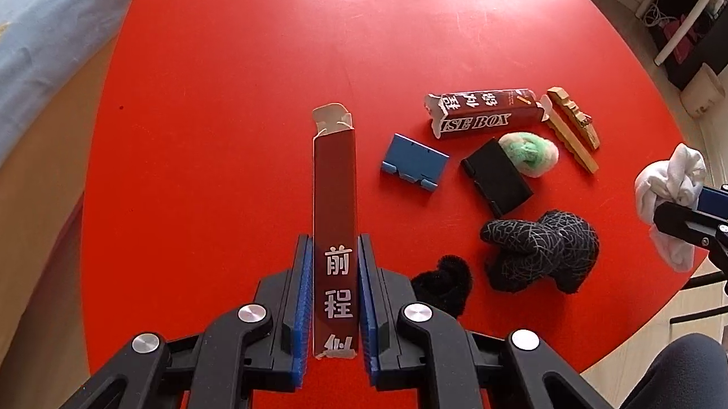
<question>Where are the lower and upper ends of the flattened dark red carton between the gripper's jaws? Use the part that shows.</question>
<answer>(337, 360) and (333, 103)</answer>
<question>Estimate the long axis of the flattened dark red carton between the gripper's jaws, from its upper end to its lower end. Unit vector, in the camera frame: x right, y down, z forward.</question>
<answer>(0.05, 0.94, -0.33)</answer>
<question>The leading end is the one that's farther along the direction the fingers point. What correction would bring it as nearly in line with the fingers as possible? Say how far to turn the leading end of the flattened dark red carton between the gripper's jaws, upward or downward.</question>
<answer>Turn it 48 degrees down</answer>
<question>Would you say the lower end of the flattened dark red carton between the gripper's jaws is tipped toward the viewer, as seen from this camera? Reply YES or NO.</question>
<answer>YES</answer>
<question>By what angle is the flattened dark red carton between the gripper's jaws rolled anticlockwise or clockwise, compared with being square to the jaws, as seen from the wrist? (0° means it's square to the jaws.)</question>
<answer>1 degree anticlockwise</answer>
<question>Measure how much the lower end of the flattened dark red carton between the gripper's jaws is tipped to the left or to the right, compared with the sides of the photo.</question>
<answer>1 degree right</answer>
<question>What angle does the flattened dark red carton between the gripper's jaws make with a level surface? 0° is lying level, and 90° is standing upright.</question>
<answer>2 degrees</answer>
